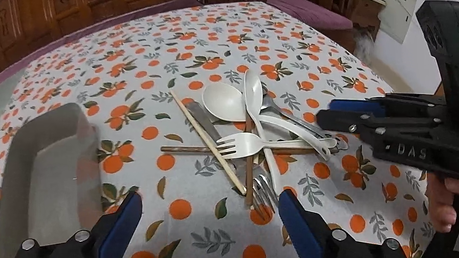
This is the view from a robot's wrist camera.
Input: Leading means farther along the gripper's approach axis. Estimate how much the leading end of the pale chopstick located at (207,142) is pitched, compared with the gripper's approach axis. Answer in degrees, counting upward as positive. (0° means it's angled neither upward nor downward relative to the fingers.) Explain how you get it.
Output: Ends: upper (170,90); lower (246,193)
Axis, lower to upper (right, down, forward): x=-0.53, y=-0.60, z=0.59
Fingers: x=-0.10, y=-0.22, z=0.97
Result: 30
